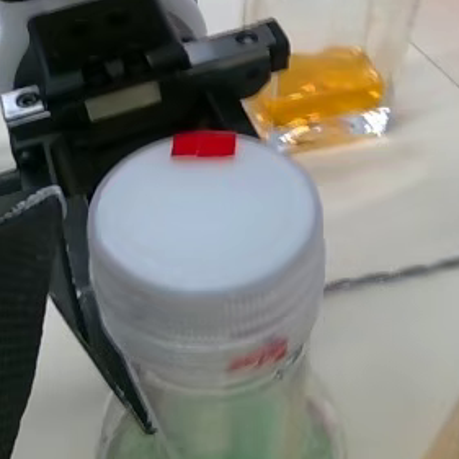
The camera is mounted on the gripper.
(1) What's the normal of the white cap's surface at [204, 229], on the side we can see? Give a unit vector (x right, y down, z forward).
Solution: [-0.03, -0.64, -0.76]
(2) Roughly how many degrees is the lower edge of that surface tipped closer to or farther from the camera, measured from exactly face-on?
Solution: 40° closer to the camera
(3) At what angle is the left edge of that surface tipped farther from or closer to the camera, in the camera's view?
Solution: 5° farther from the camera
